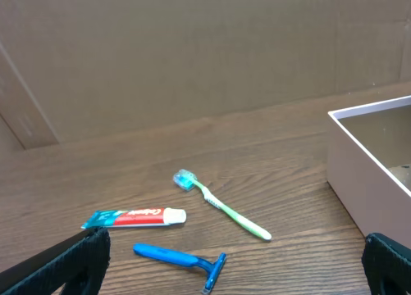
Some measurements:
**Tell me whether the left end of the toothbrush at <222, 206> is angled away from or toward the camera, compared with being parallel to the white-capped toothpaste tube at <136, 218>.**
away from the camera

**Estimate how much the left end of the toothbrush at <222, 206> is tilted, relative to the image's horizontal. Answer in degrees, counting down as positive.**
-37

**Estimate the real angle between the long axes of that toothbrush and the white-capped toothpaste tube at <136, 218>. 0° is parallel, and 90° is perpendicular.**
40°

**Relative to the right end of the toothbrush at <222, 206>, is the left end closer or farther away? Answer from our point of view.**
farther away

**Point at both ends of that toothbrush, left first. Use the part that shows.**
<177, 171> and <269, 241>

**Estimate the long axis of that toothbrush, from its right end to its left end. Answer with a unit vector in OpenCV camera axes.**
x=-0.55, y=-0.30, z=0.78

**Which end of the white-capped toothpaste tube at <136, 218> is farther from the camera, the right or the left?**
the left end

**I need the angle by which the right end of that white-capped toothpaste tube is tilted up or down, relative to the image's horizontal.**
up by 2°

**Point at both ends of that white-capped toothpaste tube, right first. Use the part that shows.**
<185, 216> and <82, 220>

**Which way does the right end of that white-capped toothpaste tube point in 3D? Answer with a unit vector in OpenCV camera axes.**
x=0.93, y=-0.10, z=-0.36

